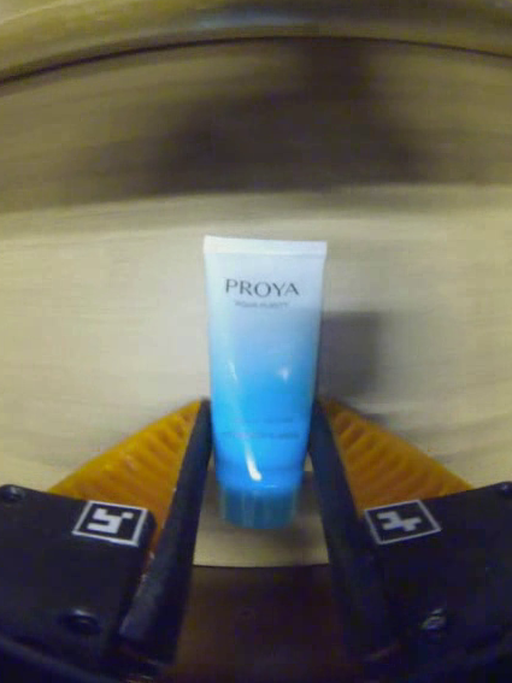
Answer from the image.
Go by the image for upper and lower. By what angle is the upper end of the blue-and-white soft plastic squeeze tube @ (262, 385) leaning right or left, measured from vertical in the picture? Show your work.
Ends: upper (266, 237); lower (258, 529)
Result: Right by 2°.
